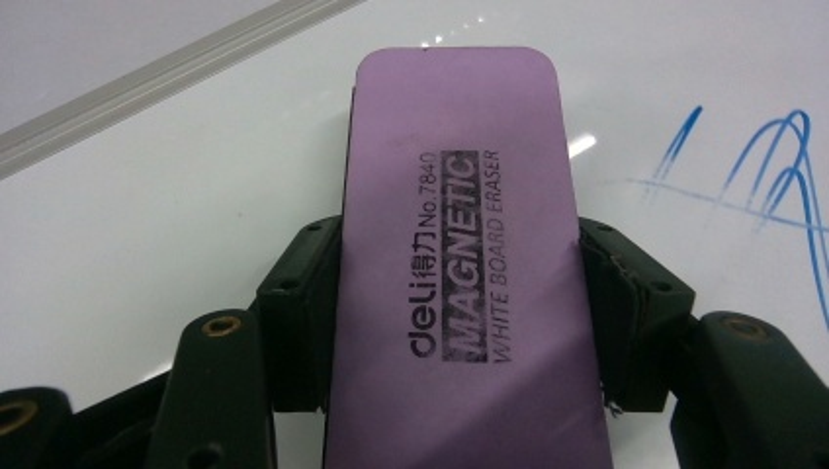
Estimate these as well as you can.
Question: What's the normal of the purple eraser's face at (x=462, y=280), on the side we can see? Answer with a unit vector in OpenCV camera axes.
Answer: (-0.01, -0.35, -0.94)

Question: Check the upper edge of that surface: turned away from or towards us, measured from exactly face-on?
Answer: Away

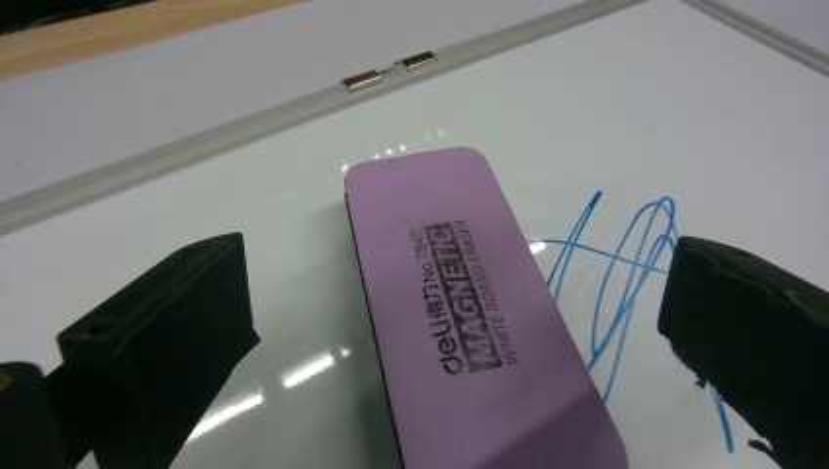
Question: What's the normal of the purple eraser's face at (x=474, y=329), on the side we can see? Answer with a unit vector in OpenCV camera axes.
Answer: (0.02, -0.59, -0.81)

